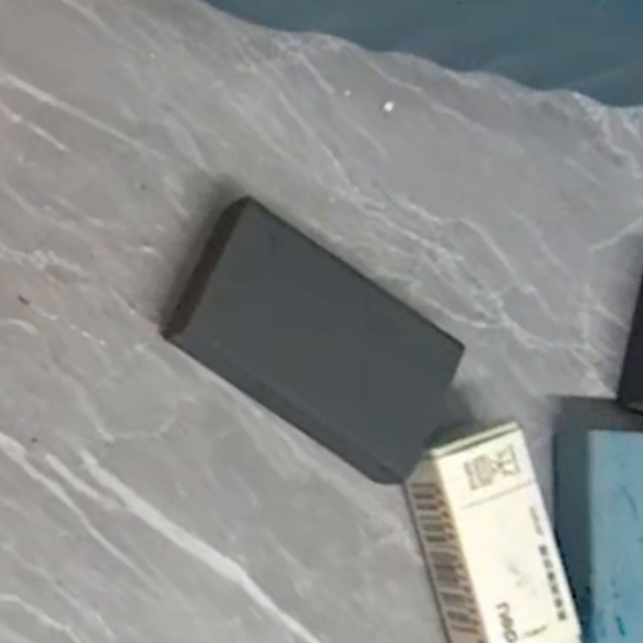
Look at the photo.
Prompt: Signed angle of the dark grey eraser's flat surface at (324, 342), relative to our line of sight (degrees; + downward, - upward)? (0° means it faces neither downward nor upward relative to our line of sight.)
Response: -7

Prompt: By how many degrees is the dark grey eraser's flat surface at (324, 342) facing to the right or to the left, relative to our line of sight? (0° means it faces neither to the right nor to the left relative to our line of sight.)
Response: to the right by 30 degrees

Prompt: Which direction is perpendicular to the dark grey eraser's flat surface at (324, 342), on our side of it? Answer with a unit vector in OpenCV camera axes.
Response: x=0.49, y=-0.12, z=-0.86

